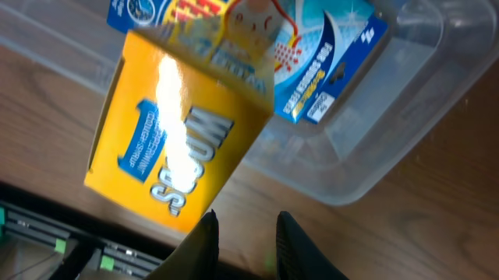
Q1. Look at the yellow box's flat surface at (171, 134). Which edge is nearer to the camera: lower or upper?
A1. Upper.

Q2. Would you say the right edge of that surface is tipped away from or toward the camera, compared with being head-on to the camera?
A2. Toward.

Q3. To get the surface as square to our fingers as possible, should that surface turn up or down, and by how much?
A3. Turn it up by 1°.

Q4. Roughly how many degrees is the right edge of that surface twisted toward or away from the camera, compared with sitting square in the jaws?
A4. Toward by 8°.

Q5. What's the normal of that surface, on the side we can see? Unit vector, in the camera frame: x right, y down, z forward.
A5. [-0.13, 0.43, -0.89]

